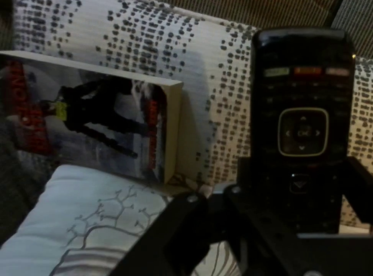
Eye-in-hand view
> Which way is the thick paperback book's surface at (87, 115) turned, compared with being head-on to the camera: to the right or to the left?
To the left
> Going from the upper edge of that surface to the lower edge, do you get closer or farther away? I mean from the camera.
Farther away
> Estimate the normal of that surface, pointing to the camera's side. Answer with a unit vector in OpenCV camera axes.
(-0.33, 0.38, -0.86)
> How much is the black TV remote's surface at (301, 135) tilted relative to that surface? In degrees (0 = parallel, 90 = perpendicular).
14°
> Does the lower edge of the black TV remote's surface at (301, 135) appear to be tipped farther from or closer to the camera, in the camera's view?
Farther from the camera
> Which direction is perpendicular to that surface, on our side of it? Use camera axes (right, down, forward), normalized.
(-0.15, 0.25, -0.96)
